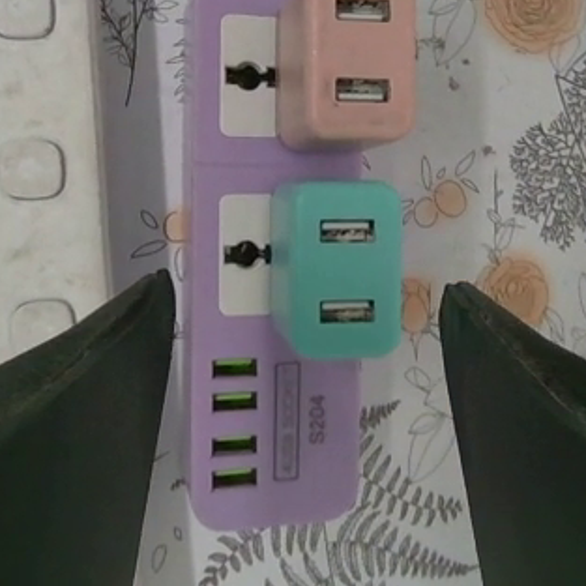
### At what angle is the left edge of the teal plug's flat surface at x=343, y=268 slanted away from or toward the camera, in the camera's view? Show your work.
Normal (right, down, forward): x=0.14, y=0.15, z=-0.98
Result: Toward the camera by 12°.

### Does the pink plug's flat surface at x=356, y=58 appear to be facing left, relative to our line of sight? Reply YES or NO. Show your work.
Normal (right, down, forward): x=0.20, y=0.15, z=-0.97
Result: NO

